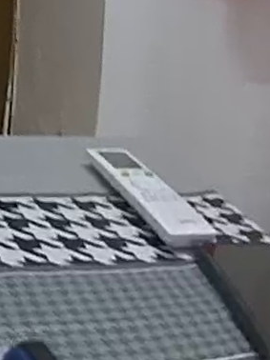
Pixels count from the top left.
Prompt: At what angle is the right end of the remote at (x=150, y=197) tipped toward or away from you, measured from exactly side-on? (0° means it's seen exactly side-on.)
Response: 51 degrees toward

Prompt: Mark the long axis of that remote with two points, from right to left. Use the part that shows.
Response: (x=206, y=250) and (x=91, y=145)

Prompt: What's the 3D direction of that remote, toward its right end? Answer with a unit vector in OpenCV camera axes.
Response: (0.48, 0.38, -0.79)

